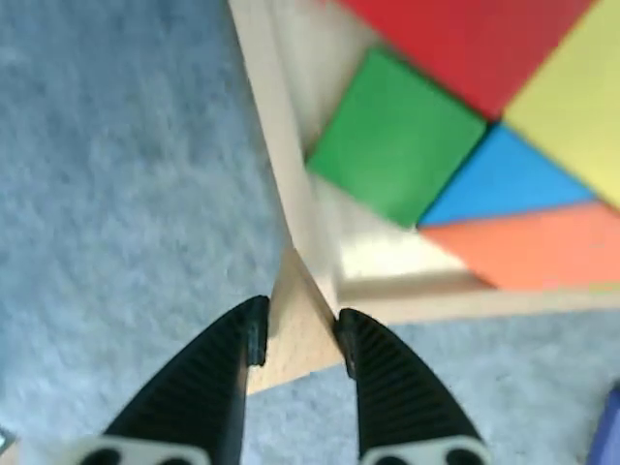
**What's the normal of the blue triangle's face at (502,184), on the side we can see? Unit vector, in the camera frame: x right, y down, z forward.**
x=-0.14, y=0.47, z=-0.87

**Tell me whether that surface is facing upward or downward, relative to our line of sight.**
downward

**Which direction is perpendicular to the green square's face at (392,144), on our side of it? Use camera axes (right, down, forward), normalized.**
x=-0.17, y=0.46, z=-0.87

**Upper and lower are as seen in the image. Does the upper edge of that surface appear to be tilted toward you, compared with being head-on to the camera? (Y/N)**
Y

